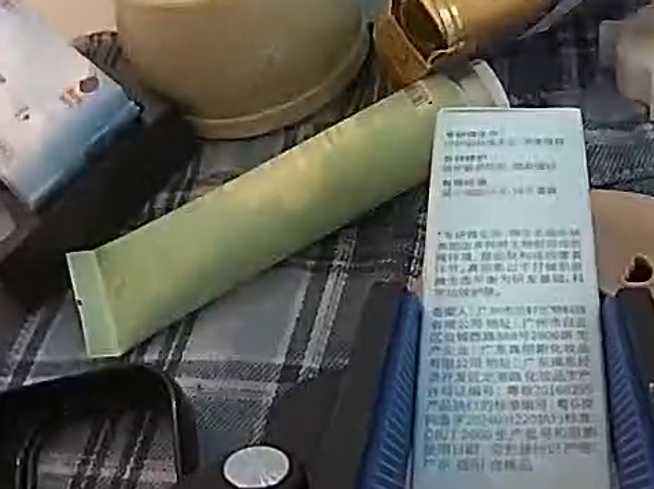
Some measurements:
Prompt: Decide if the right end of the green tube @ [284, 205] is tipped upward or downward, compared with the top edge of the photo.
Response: Upward

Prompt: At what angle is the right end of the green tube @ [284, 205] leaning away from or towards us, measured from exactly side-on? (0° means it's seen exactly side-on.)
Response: Towards us by 8°

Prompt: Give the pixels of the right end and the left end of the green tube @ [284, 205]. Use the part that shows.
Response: [496, 79] and [74, 329]

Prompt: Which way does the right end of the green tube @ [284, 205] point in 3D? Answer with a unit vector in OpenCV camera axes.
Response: (0.86, -0.51, -0.10)

